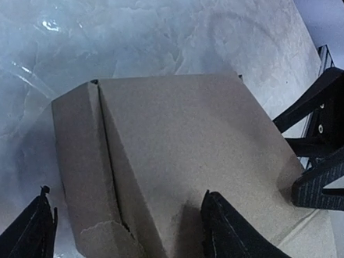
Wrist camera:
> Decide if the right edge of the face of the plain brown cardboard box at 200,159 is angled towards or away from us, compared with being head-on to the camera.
Away
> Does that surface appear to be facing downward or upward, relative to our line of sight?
Up
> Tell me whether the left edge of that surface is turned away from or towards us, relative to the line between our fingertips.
Towards
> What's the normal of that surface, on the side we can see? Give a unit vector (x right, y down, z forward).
[0.47, -0.59, -0.66]
